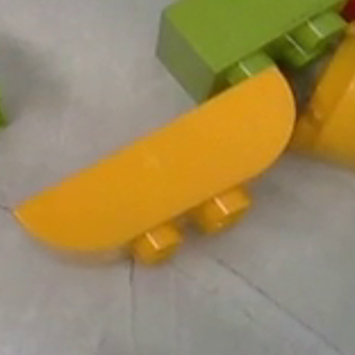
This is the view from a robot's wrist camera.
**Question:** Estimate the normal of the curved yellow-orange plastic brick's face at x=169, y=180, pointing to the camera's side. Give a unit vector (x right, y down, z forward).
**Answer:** [0.09, -0.18, -0.98]

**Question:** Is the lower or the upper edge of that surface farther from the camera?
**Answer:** the upper edge

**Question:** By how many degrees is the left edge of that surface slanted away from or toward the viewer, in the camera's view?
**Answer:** 5° toward the viewer

